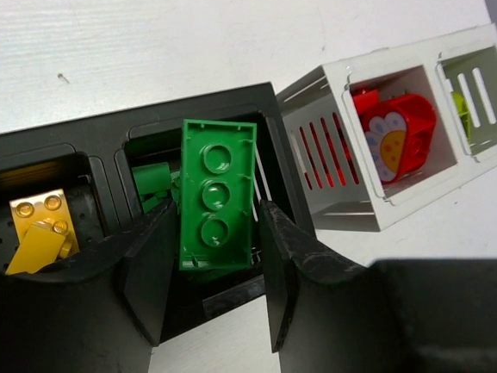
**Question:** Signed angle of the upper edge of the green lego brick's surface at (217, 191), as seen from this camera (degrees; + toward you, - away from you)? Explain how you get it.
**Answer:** Normal (right, down, forward): [0.21, 0.02, -0.98]
Result: 2

